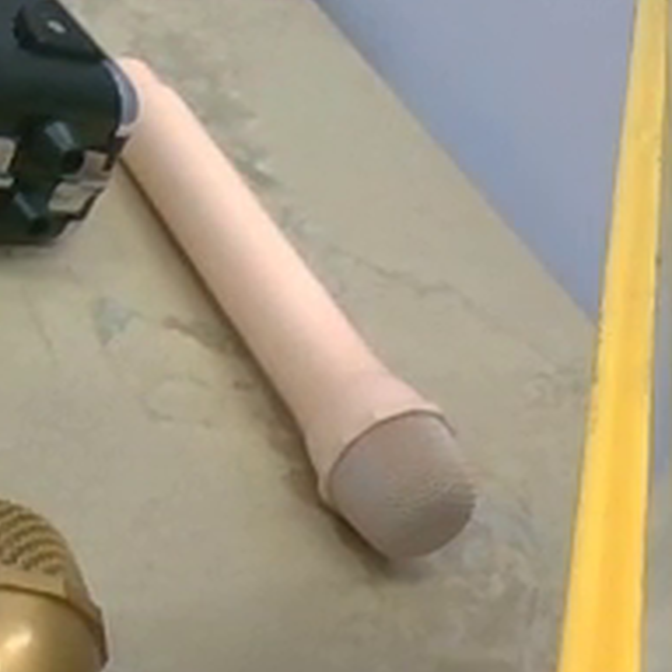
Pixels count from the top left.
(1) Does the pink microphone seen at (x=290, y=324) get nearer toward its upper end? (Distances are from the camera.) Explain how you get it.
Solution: Ends: upper (x=114, y=67); lower (x=442, y=545)
Axis, lower to upper (right, down, forward): x=-0.43, y=-0.62, z=0.66
Result: No
